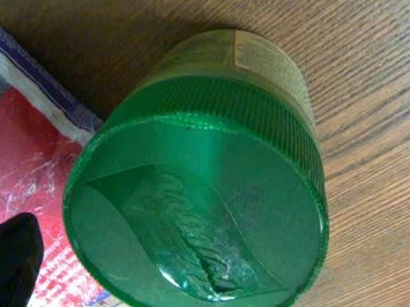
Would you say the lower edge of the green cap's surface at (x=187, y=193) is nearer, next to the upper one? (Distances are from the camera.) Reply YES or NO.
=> NO
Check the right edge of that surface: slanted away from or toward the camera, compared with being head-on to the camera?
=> Toward
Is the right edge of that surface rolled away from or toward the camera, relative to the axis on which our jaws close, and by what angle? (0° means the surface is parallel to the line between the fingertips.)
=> 7° toward
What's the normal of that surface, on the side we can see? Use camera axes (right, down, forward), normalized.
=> x=-0.18, y=0.49, z=-0.85
